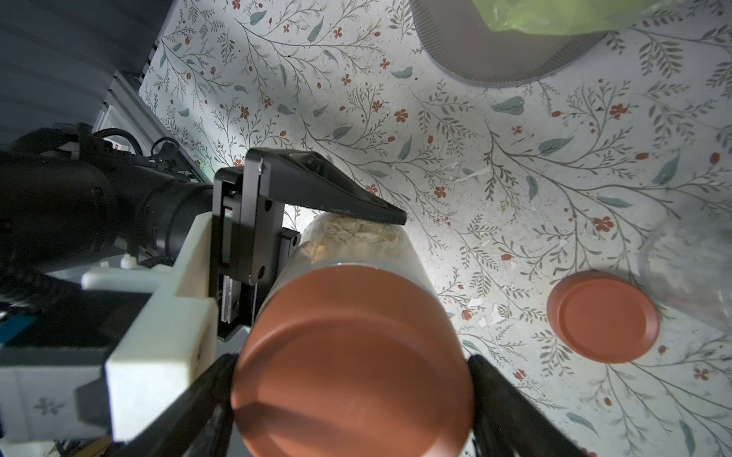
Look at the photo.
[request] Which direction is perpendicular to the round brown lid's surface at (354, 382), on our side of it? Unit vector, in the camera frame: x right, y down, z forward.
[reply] (0.04, 0.19, -0.98)
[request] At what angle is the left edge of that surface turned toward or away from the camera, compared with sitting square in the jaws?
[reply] 0 degrees
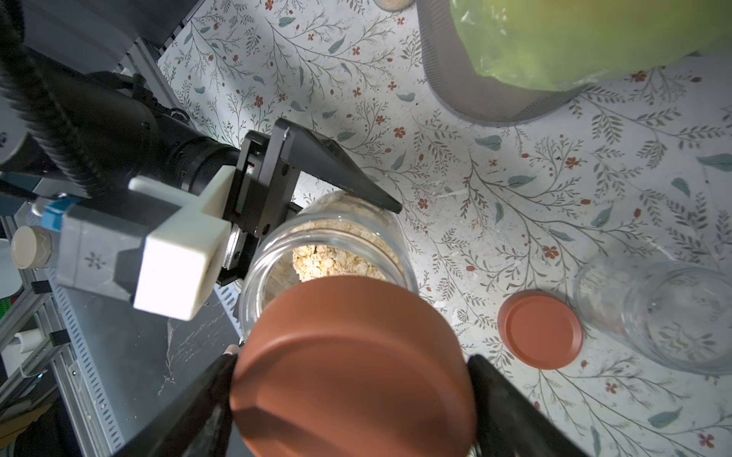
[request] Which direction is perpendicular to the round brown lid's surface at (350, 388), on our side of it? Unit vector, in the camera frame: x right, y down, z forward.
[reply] (-0.03, 0.28, -0.96)
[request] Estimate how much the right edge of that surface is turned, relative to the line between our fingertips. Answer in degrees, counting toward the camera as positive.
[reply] 4
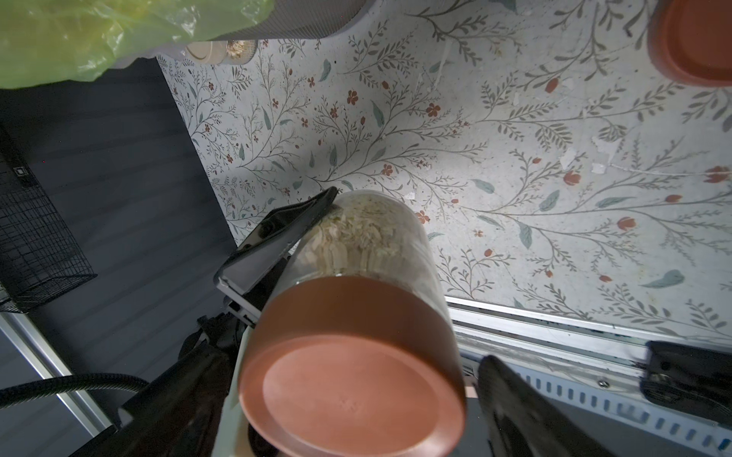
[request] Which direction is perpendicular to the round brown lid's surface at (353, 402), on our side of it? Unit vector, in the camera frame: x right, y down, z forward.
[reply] (-0.08, 0.45, -0.89)
